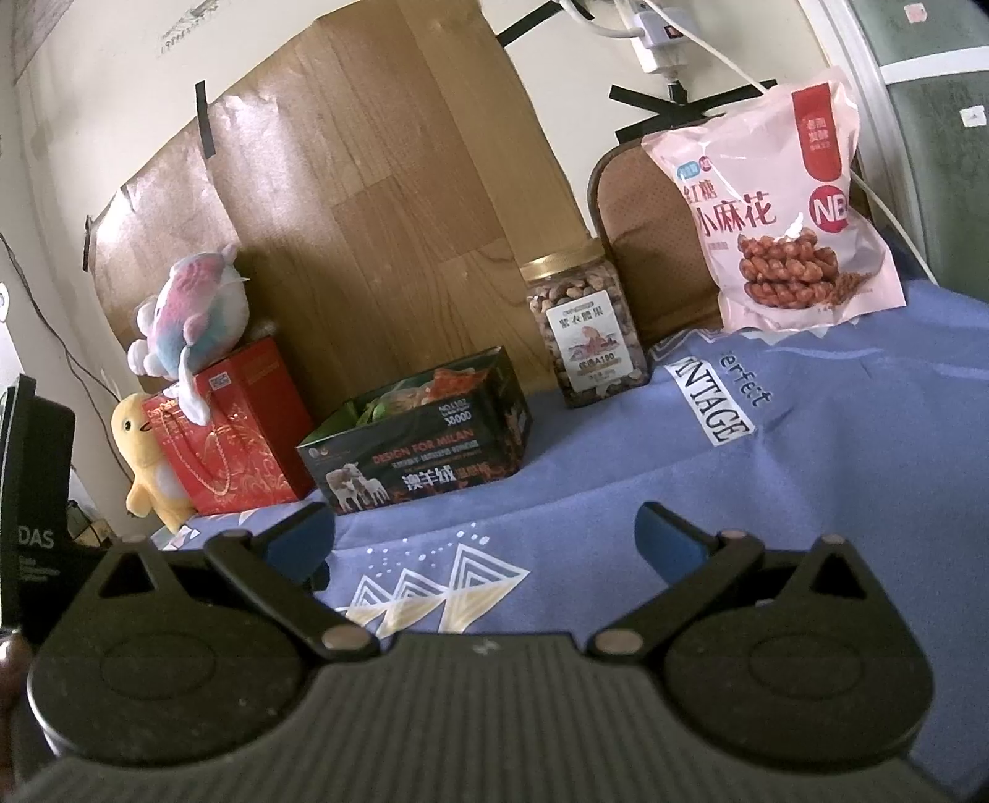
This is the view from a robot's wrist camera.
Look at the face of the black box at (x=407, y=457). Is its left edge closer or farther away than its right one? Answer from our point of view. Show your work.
Normal (right, down, forward): (-0.17, 0.40, -0.90)
Result: Farther away
